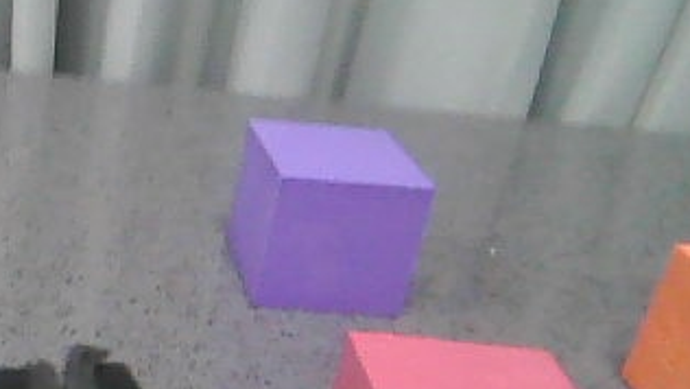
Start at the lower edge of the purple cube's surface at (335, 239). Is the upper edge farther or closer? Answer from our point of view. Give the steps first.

Normal (right, down, forward): (0.26, 0.45, -0.86)
Result: closer

